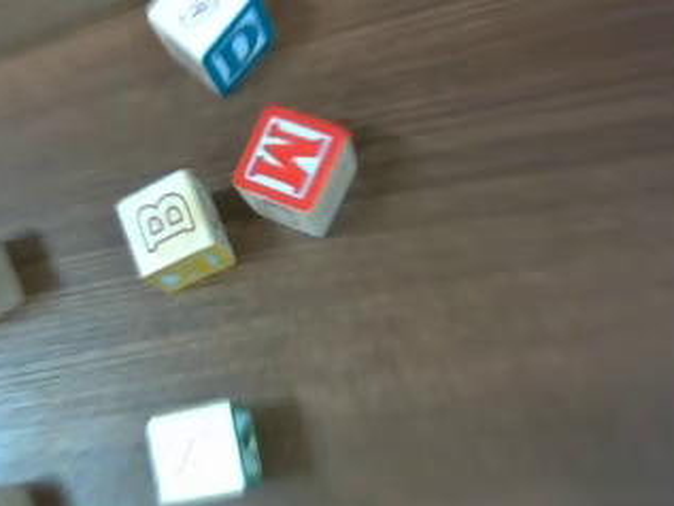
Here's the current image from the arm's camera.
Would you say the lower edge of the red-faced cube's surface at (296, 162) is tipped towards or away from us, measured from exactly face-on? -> towards us
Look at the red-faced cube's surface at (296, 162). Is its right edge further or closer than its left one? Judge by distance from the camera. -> closer
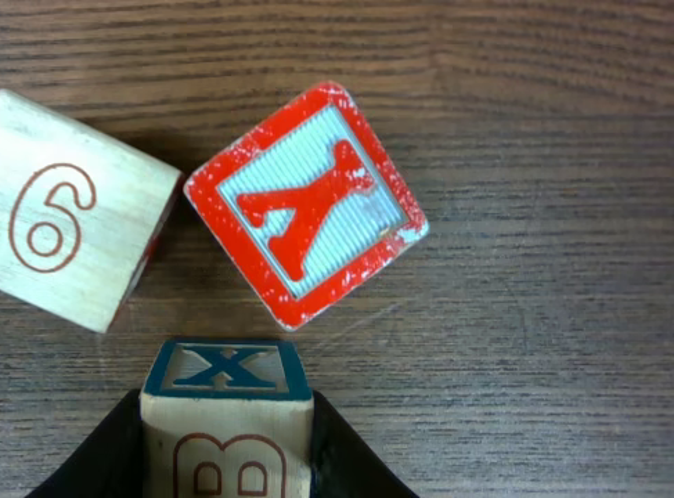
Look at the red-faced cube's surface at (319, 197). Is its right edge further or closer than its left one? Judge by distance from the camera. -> further
